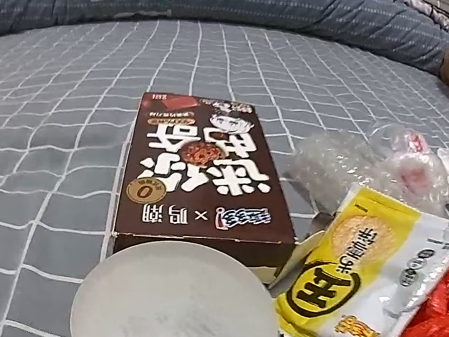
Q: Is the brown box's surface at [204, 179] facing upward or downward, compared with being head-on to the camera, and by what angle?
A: Upward by 50 degrees
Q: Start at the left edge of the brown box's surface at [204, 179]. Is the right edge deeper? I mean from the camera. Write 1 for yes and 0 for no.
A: 1
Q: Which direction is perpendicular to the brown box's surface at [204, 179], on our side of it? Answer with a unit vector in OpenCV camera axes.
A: x=0.19, y=-0.78, z=-0.60
